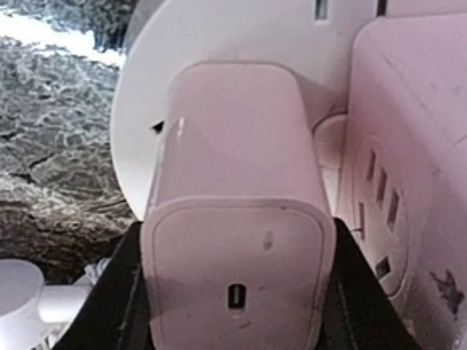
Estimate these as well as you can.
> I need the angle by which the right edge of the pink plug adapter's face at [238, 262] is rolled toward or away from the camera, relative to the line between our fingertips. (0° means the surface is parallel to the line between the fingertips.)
Away from the camera by 1°
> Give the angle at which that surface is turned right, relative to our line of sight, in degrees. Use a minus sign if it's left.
1
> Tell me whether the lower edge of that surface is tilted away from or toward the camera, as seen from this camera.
Away from the camera
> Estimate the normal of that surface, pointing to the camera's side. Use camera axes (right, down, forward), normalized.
x=0.00, y=0.59, z=-0.81
